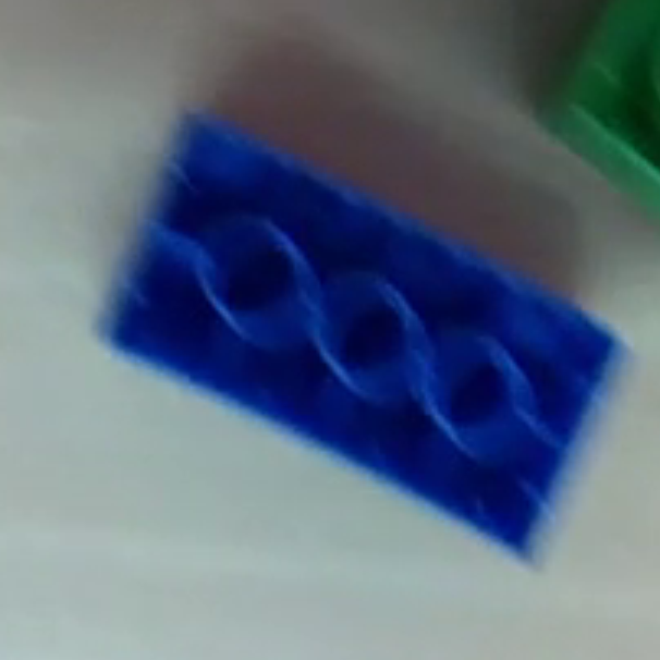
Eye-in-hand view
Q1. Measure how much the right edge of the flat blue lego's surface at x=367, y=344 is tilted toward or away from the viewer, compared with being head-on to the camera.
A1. 6° away

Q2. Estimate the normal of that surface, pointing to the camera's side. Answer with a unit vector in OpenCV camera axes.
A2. x=0.08, y=0.10, z=-0.99

